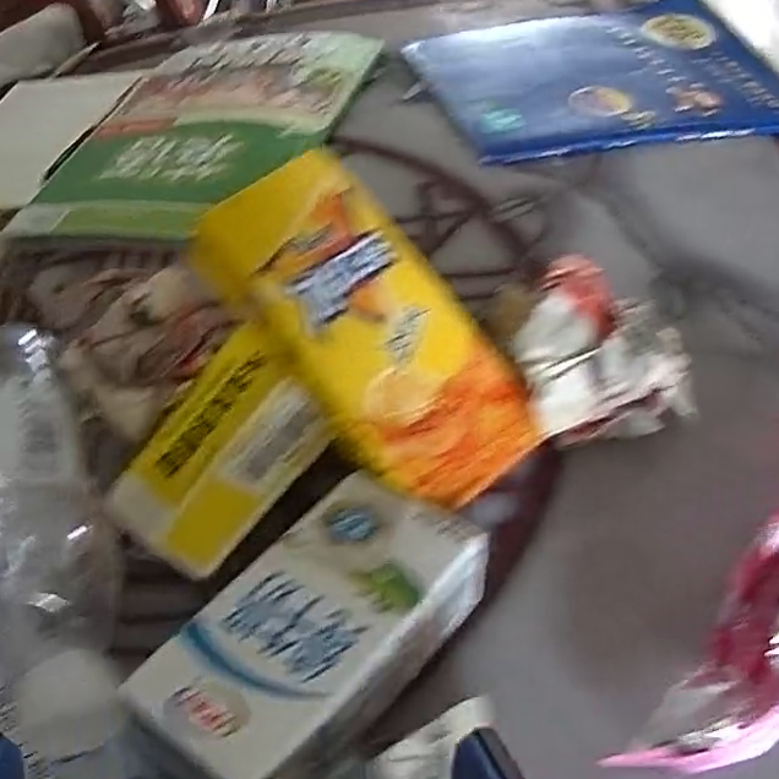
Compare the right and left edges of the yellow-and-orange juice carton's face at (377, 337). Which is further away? Right.
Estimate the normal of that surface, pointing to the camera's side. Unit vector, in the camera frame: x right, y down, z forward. [0.30, -0.22, -0.93]
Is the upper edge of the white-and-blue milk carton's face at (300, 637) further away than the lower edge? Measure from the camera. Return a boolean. True
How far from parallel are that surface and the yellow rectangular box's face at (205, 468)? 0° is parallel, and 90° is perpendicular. 15 deg.
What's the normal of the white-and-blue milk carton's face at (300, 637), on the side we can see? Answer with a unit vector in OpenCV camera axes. [-0.04, -0.80, -0.60]
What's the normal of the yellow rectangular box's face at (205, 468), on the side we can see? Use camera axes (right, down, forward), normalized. [-0.08, -0.61, -0.78]
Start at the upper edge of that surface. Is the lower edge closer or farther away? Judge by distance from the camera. Closer.
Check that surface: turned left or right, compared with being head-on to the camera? Left.
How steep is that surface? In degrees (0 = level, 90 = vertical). 3 deg.
